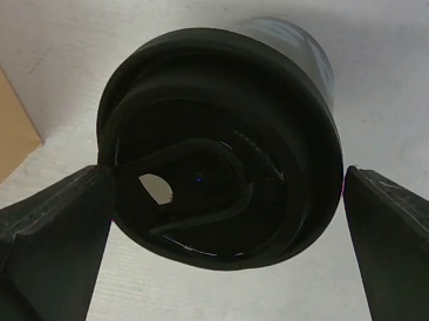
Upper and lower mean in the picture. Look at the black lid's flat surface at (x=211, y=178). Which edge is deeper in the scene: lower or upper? lower
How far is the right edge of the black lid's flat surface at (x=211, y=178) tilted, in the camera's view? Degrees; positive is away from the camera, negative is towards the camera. -17
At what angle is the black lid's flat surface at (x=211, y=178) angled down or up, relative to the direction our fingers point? up by 26 degrees
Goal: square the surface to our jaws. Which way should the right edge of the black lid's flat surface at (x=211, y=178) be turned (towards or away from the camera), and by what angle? turn it away from the camera by 12 degrees
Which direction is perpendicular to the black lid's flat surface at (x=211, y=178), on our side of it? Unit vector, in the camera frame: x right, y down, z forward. x=-0.24, y=0.52, z=-0.82
